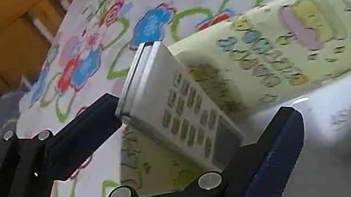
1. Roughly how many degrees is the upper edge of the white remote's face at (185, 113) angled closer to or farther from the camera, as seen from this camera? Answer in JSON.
{"direction": "none", "degrees": 0}
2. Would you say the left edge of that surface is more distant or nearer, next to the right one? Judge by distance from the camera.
nearer
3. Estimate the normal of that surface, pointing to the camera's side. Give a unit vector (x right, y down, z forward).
[0.78, -0.01, -0.63]
